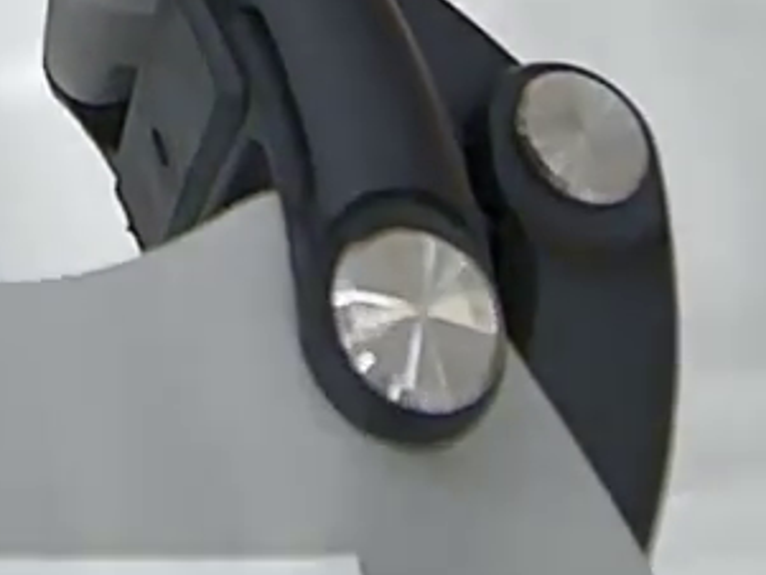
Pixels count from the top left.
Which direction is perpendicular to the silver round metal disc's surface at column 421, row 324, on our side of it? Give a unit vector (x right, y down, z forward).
x=0.25, y=-0.44, z=-0.86
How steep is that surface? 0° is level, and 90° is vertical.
52 degrees
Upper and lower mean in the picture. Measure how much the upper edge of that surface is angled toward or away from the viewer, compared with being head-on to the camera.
26 degrees away from the viewer
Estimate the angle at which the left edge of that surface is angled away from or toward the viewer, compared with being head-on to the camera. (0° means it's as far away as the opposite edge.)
17 degrees toward the viewer
